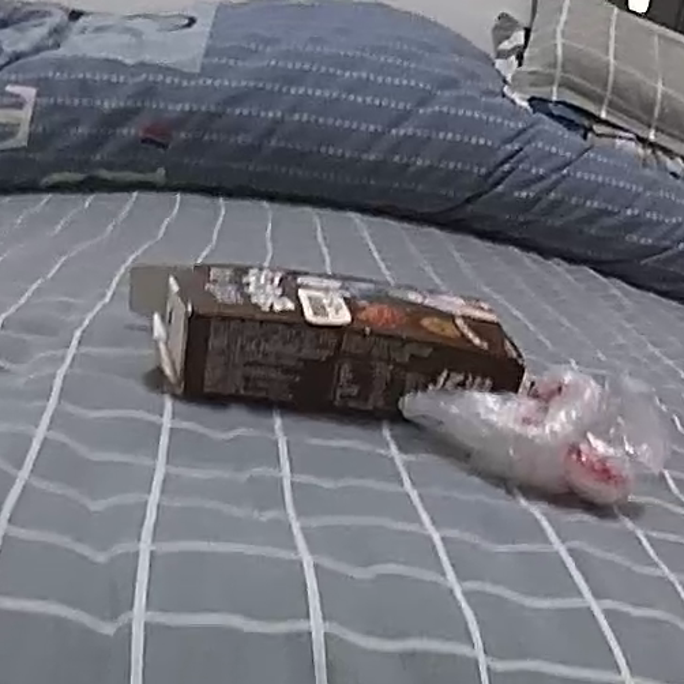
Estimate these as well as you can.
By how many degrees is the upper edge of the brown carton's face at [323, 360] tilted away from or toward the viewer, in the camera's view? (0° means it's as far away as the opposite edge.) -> toward by 23 degrees
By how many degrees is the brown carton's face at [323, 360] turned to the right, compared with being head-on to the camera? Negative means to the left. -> 6
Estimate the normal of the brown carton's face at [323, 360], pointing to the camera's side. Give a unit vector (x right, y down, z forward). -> x=0.11, y=0.37, z=-0.92
